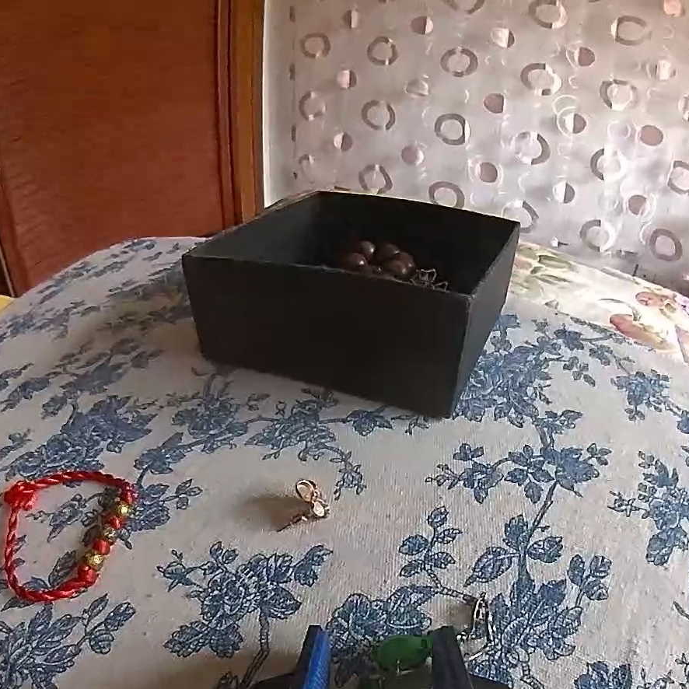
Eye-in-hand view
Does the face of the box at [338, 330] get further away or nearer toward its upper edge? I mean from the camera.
Nearer.

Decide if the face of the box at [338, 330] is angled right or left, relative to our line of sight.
Left.

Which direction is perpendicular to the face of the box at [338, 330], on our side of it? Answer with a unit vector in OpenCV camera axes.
x=-0.42, y=0.48, z=-0.77

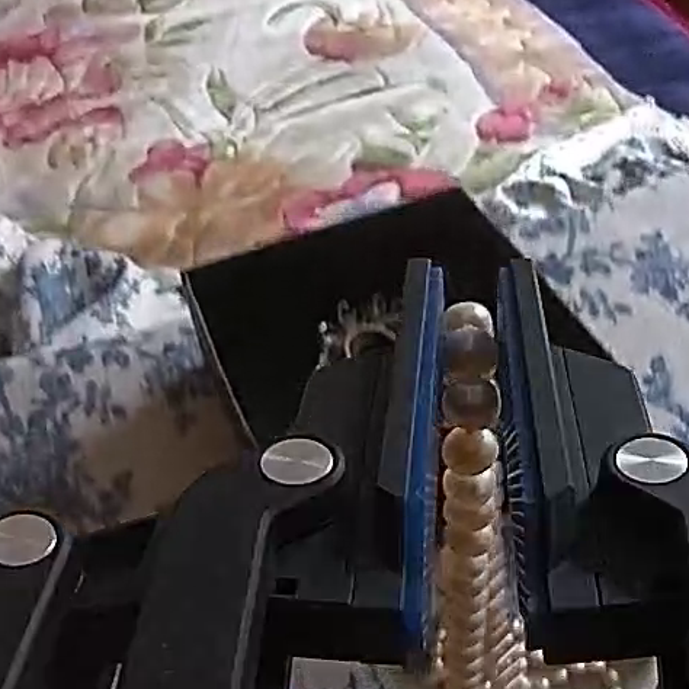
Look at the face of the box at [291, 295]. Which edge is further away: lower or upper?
Lower.

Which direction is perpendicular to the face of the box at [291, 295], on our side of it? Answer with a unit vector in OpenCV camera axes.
x=0.35, y=0.45, z=-0.82

